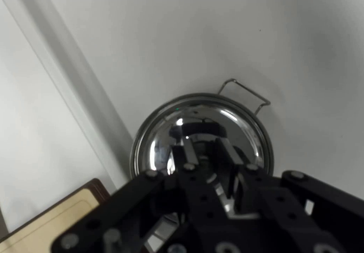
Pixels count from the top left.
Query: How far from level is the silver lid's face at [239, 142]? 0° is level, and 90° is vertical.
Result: 10°
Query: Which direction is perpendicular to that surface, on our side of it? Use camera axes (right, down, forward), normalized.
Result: (0.01, -0.03, -1.00)
